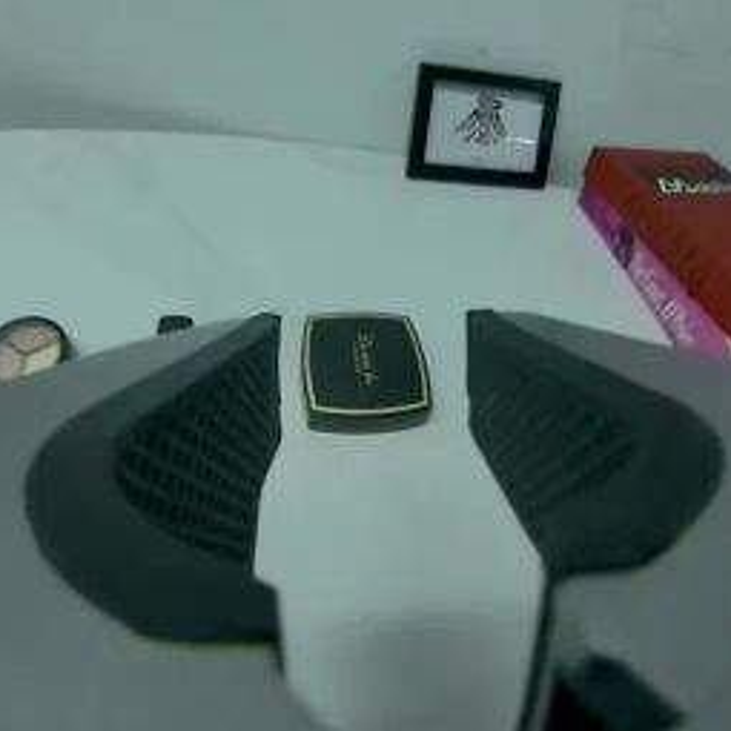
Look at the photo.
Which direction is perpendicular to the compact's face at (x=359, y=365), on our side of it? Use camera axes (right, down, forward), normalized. (0.14, -0.49, -0.86)
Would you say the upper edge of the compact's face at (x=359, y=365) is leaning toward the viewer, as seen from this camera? no
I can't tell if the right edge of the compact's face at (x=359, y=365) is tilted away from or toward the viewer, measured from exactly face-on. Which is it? away
